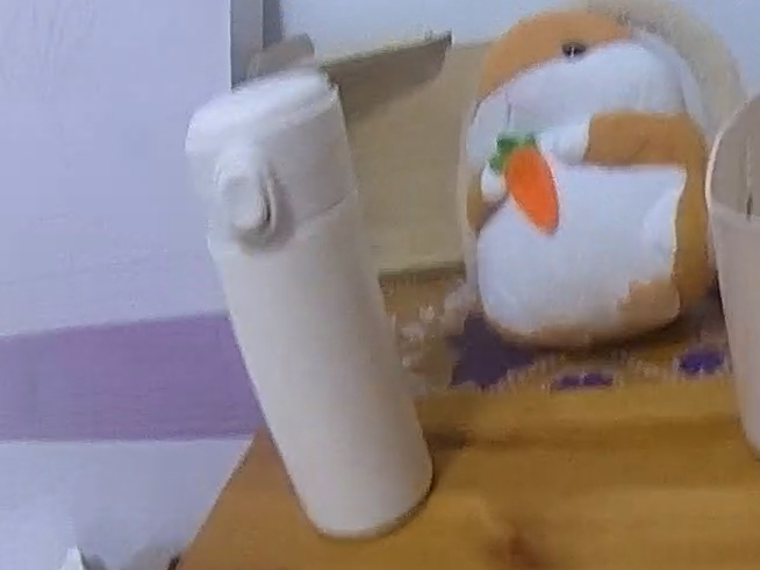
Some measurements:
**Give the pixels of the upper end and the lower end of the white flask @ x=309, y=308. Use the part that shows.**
x=264, y=78 and x=381, y=532

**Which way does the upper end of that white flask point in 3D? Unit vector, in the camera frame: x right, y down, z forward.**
[-0.21, -0.88, -0.42]

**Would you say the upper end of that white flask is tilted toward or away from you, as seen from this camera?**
toward me

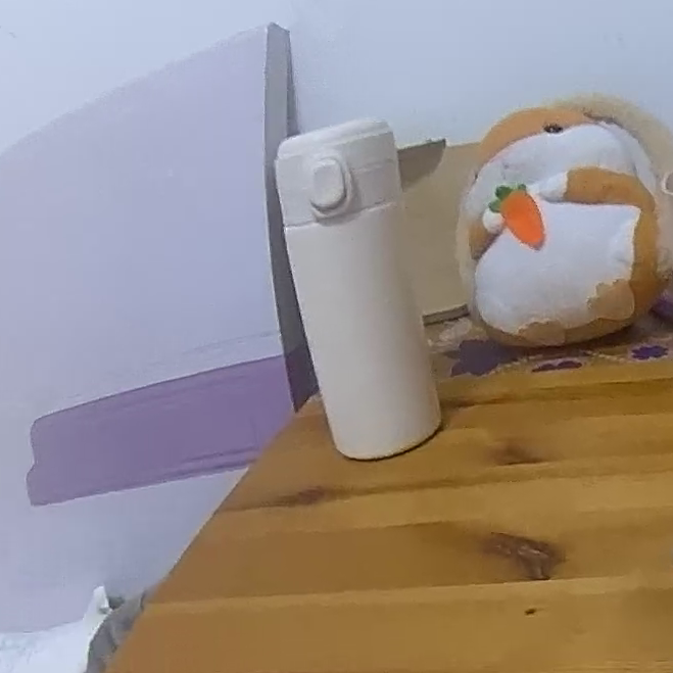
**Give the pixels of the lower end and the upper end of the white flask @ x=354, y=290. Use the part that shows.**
x=395, y=453 and x=325, y=127

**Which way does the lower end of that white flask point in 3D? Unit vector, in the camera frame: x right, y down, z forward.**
[0.27, 0.91, 0.31]

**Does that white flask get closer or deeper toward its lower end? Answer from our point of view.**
deeper

